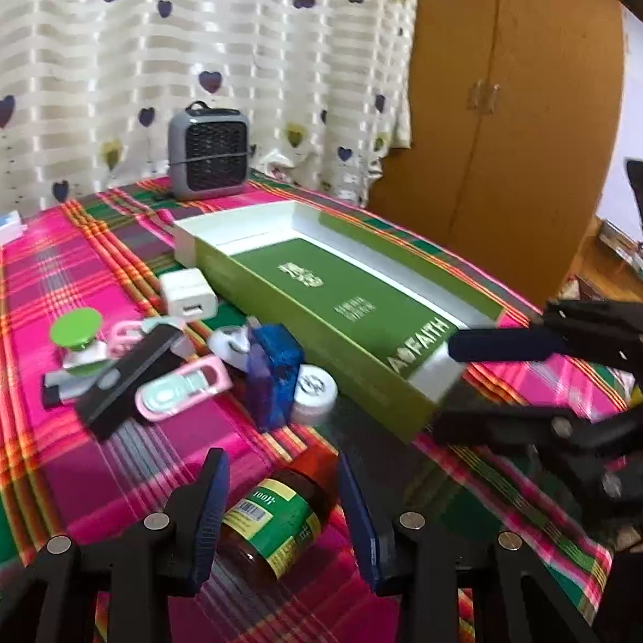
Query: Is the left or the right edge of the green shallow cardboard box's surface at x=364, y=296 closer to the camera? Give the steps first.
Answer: Normal (right, down, forward): (0.17, -0.78, -0.60)
Result: Left.
